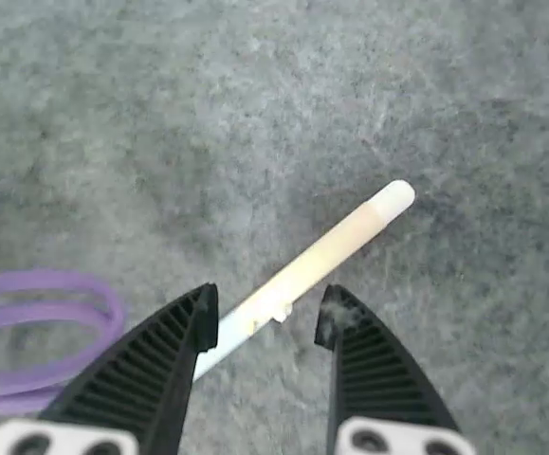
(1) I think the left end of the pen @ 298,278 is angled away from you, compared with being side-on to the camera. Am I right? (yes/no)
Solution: yes
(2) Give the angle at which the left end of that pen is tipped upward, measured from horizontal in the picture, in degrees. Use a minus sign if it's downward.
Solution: -40
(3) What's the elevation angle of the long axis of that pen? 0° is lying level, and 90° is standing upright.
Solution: 1 deg
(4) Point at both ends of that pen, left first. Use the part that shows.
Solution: 186,371 and 410,185
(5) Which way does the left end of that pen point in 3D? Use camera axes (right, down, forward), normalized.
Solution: x=-0.75, y=0.65, z=0.10
